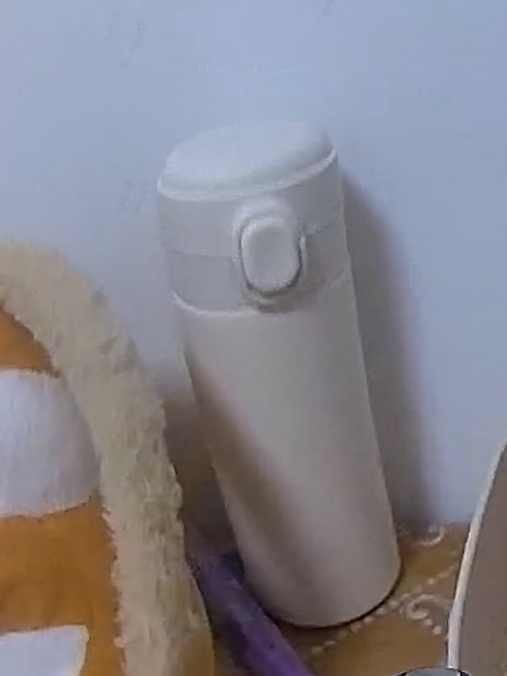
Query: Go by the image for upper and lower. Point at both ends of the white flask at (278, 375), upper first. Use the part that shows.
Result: (243, 123) and (337, 622)
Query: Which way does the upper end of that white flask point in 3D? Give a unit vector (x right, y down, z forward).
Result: [-0.18, -0.88, -0.44]
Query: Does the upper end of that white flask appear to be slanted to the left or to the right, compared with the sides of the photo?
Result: Left.
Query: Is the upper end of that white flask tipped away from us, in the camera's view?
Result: No.
